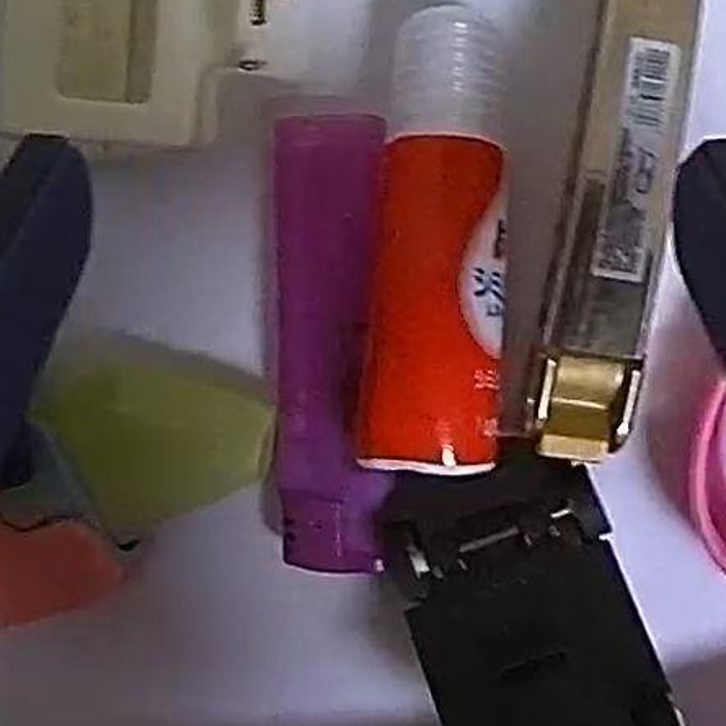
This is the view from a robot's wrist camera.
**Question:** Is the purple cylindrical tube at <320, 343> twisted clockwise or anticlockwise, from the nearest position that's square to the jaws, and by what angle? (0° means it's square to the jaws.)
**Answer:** 0°

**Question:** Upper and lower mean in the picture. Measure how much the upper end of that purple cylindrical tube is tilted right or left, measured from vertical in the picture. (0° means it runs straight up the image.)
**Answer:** 0°

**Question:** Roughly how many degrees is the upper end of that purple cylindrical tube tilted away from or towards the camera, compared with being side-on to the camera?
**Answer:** Towards by 6°

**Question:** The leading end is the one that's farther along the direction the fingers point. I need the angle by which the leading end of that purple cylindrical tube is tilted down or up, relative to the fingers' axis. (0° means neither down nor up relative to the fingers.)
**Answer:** Up by 55°

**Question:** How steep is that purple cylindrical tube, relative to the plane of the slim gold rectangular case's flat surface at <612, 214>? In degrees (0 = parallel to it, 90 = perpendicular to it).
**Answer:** 0°

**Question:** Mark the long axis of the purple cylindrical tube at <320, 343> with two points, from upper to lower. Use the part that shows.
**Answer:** <323, 109> and <320, 575>

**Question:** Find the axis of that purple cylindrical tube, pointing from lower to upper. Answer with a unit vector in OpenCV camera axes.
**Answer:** [0.01, -0.99, -0.12]

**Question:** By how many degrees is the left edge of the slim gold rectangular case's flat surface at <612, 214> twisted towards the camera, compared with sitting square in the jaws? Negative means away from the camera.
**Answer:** -8

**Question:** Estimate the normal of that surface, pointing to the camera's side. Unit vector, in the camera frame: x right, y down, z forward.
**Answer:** [-0.14, 0.11, -0.98]

